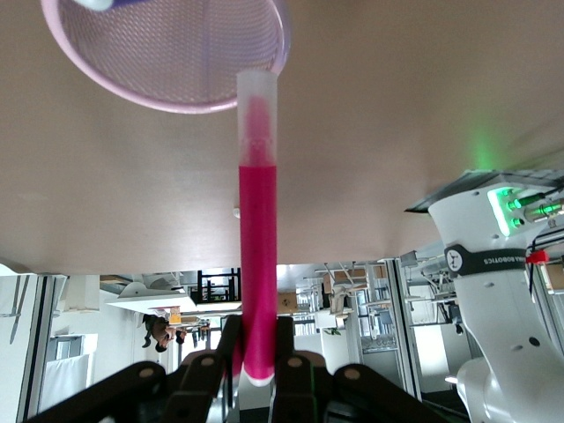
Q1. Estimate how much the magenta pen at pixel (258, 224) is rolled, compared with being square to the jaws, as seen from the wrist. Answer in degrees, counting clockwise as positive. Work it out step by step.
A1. Ends: lower (258, 384); upper (259, 68)
Axis, upper to lower (right, down, forward): x=-0.01, y=0.99, z=0.14
Fingers: x=0.00, y=-0.11, z=0.99
Result: 2

